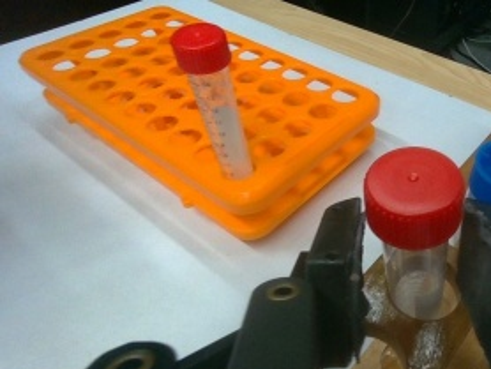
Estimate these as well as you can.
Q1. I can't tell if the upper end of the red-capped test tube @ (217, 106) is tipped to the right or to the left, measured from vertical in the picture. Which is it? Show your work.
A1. Ends: upper (193, 24); lower (239, 179)
Result: Left.

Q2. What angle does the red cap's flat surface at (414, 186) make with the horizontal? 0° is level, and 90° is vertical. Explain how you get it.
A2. Normal (right, down, forward): x=-0.31, y=-0.66, z=-0.69
Up: x=-0.20, y=-0.71, z=-0.67
Result: 7°.

